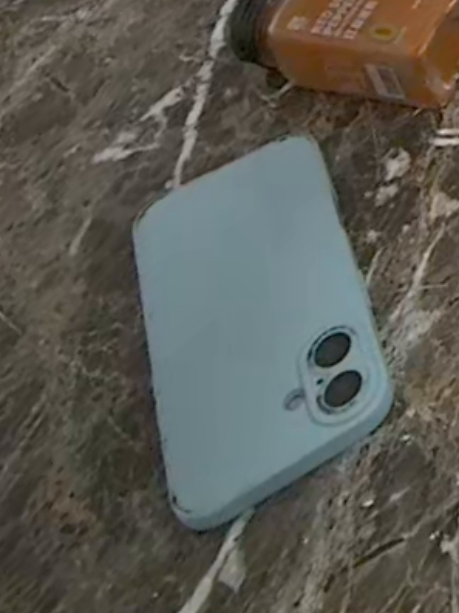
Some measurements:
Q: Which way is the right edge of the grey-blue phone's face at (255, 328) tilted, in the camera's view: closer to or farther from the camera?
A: Closer.
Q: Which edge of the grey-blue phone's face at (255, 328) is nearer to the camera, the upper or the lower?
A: Lower.
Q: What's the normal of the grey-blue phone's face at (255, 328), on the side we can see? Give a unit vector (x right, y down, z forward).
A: x=-0.39, y=-0.53, z=-0.75
